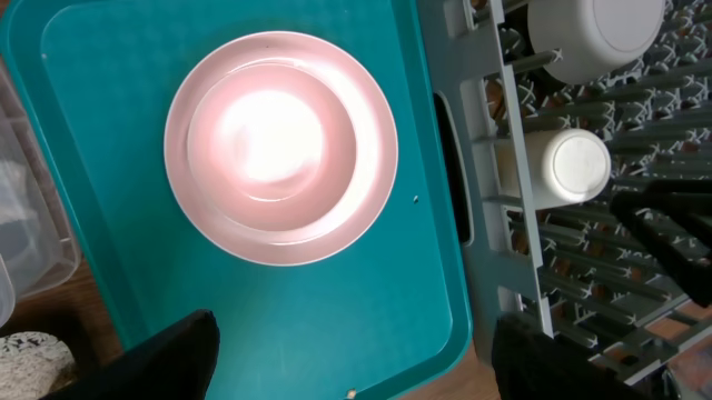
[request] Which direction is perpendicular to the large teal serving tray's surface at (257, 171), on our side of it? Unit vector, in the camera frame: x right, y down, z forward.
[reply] (0.33, 0.12, -0.94)
